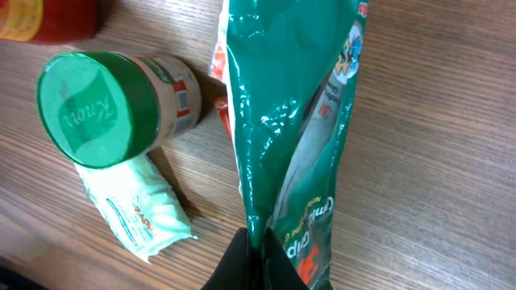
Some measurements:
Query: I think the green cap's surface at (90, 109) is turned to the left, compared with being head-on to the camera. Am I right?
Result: Yes.
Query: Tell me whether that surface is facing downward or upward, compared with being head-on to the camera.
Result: Downward.
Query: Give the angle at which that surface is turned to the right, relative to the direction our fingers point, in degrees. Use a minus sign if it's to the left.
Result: -14
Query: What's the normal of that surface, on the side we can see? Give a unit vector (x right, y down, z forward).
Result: (-0.24, 0.29, -0.93)
